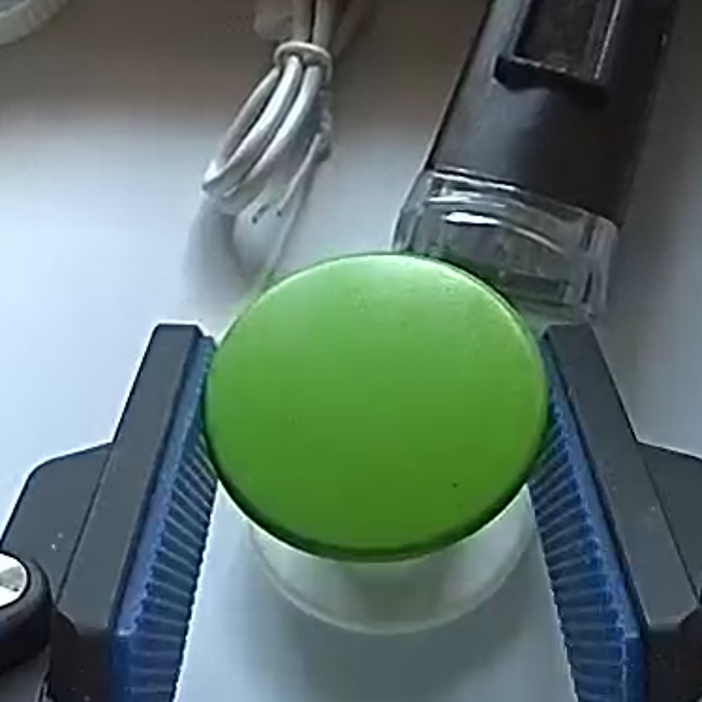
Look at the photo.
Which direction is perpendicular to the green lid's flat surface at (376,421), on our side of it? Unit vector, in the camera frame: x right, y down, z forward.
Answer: [-0.11, -0.41, -0.91]
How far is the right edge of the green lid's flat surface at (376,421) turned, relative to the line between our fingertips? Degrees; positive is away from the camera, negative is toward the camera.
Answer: -6
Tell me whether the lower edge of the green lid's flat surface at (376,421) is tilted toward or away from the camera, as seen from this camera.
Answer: Toward the camera.
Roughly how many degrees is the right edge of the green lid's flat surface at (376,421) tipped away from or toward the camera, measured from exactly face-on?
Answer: Toward the camera by 6°.
